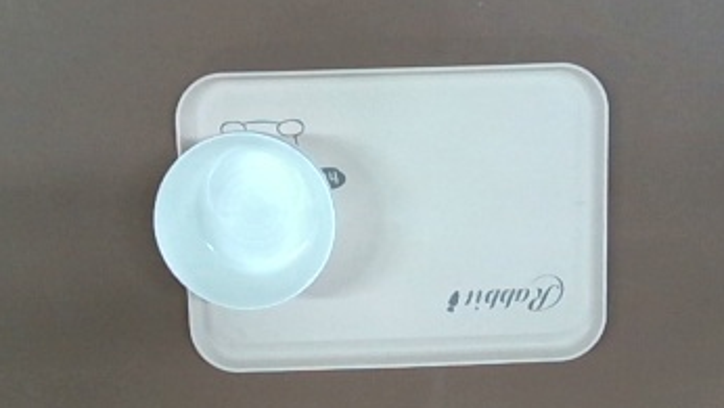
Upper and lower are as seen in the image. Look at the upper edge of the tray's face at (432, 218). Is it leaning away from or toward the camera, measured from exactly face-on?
Toward
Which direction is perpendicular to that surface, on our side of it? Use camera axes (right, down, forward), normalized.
[-0.02, 0.20, -0.98]
